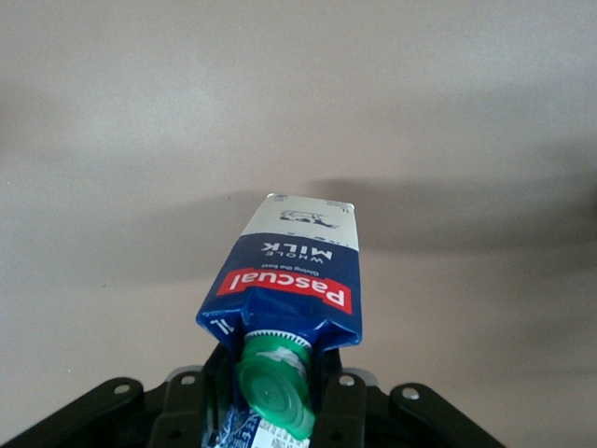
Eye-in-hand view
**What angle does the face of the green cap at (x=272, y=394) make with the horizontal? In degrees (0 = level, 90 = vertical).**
17°

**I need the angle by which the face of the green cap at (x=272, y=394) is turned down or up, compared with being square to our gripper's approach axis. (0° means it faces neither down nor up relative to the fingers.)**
11° down

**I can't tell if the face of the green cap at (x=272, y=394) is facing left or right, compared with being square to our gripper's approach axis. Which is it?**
Left

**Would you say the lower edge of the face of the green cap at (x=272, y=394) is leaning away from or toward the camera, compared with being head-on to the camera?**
Away from the camera

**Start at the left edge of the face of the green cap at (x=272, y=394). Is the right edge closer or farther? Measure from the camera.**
Closer

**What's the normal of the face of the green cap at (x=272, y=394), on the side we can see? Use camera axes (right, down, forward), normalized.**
[-0.37, 0.25, -0.90]

